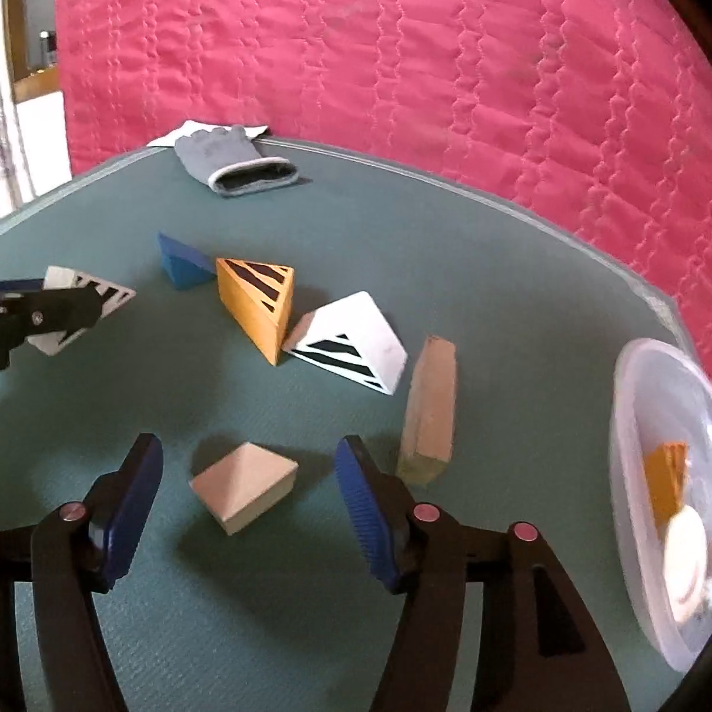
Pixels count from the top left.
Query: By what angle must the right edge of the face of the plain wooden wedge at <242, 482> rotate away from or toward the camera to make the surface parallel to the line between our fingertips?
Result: Turn it away from the camera by 8°
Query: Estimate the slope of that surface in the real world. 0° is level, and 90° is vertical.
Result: 11°
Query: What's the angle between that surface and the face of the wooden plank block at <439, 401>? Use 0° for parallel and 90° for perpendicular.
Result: 11°
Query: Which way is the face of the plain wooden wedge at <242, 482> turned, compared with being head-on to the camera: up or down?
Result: Up
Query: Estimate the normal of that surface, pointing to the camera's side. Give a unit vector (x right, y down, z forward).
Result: (0.05, -0.77, -0.64)
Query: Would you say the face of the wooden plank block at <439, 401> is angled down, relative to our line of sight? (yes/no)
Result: No
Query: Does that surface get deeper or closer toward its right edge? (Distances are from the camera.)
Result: Deeper
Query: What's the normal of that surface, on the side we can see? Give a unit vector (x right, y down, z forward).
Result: (0.18, -0.65, -0.74)
